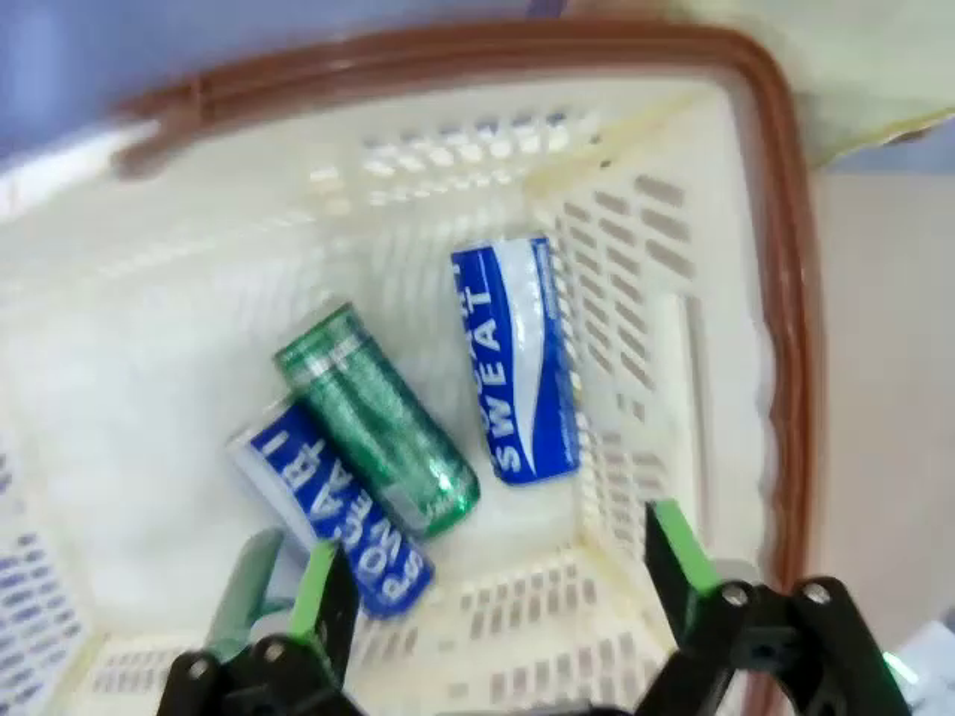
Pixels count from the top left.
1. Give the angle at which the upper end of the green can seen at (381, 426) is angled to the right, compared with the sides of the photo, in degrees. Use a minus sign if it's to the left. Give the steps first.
Ends: upper (311, 325); lower (454, 524)
Result: -36
